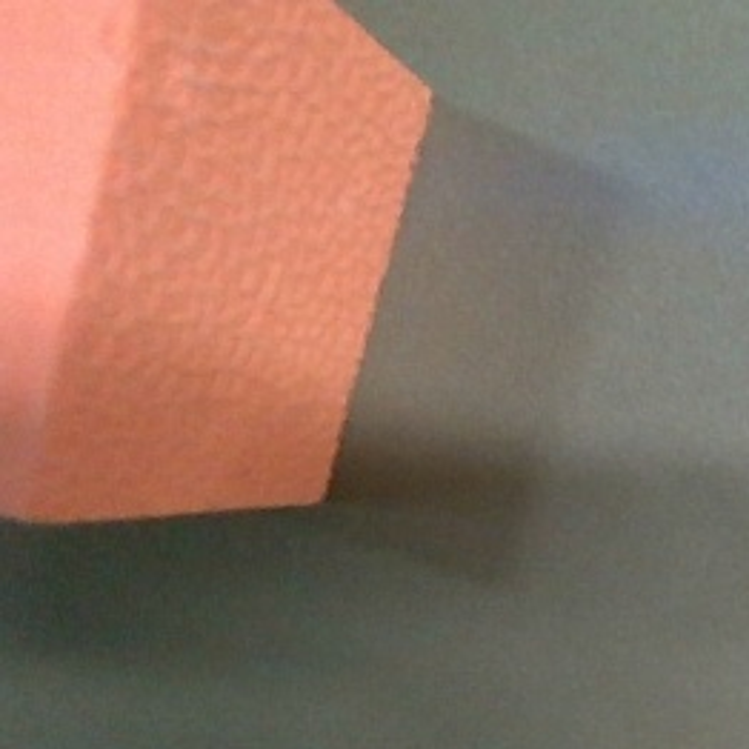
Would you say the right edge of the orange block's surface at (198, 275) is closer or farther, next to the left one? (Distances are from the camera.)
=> farther
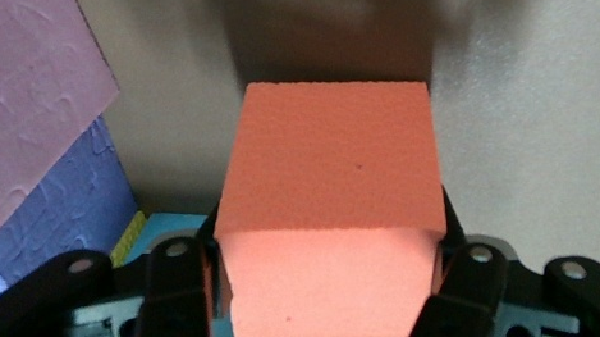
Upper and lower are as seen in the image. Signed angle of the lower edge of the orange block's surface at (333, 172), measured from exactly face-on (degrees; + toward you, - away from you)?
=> 41
